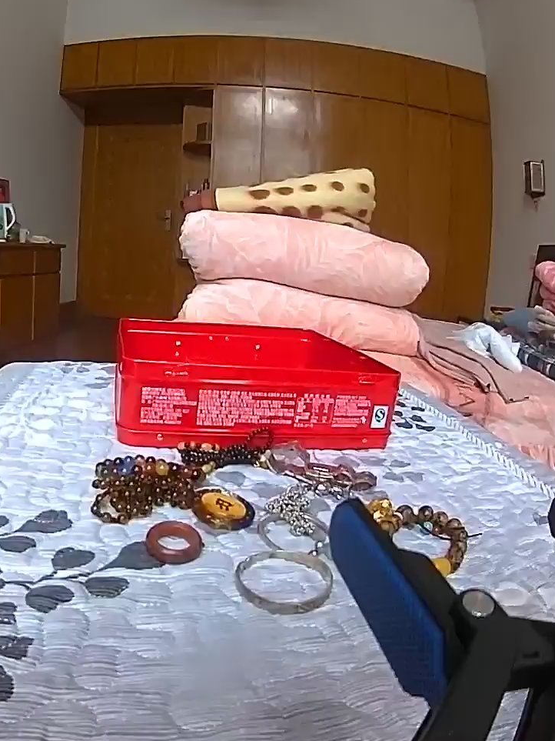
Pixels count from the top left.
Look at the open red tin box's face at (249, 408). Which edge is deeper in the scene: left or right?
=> Right.
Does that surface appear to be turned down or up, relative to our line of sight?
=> Down.
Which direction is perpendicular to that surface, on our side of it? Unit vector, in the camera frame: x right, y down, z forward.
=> x=0.32, y=0.24, z=-0.92
